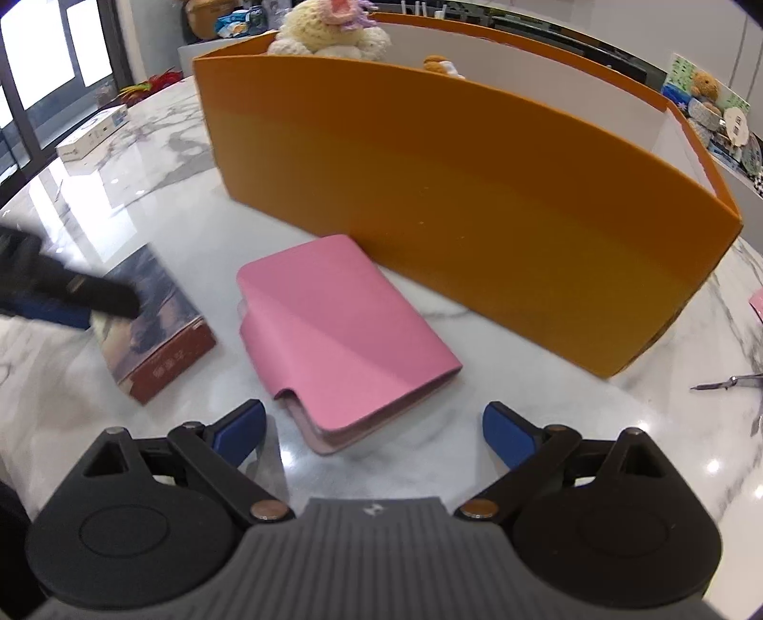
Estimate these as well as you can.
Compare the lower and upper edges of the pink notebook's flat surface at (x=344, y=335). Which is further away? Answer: The upper edge
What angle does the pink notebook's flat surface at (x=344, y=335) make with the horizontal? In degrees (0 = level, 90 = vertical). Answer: 5°
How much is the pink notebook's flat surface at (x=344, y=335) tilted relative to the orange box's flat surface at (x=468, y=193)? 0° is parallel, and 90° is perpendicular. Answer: 88°
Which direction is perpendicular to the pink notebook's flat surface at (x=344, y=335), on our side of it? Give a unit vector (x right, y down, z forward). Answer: x=0.10, y=-0.60, z=-0.79
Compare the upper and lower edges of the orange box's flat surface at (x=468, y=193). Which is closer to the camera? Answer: The upper edge
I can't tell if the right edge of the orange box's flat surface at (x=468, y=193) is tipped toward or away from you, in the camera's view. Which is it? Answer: Toward
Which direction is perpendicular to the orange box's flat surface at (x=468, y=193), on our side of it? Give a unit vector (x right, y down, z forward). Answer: x=-0.54, y=0.67, z=-0.52
